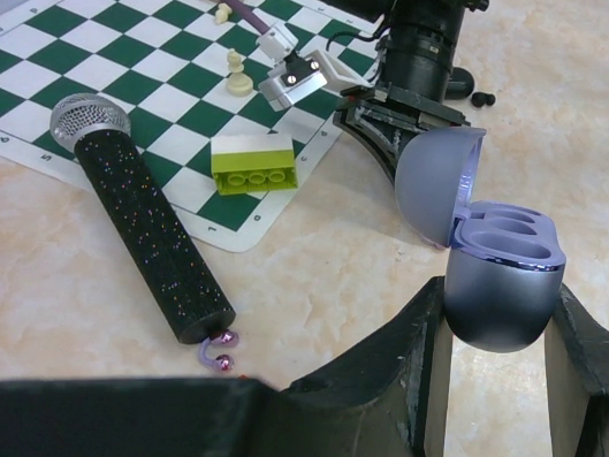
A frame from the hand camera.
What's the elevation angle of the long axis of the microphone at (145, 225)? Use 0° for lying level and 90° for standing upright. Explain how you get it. Ends: upper (70, 95); lower (210, 338)
Axis, lower to upper (right, down, forward): [-0.48, -0.74, 0.47]
Up: [-0.07, -0.55, -0.83]
Result: 3°
